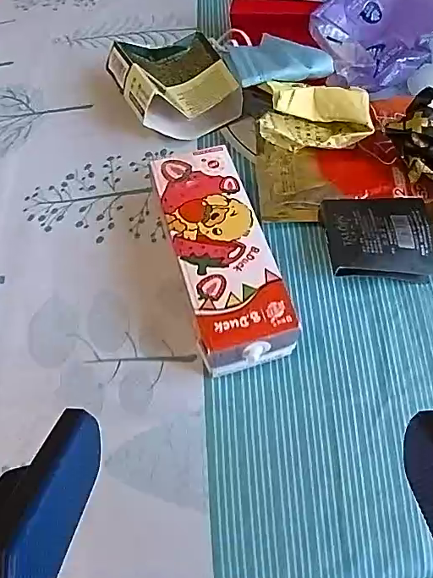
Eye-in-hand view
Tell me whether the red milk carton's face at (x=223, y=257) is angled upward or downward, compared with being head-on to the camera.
up
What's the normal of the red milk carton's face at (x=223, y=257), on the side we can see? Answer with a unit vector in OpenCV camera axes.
[-0.01, -0.47, -0.88]
